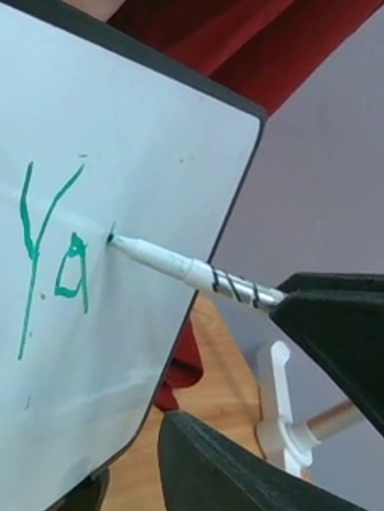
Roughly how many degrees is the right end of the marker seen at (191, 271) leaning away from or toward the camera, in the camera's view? Toward the camera by 3 degrees
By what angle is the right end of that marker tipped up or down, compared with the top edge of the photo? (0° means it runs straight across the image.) Down by 21 degrees
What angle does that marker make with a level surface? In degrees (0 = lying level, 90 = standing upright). 34 degrees
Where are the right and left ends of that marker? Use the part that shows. (280, 306) and (108, 239)
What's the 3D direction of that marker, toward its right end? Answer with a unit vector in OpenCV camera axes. [0.93, 0.37, -0.06]
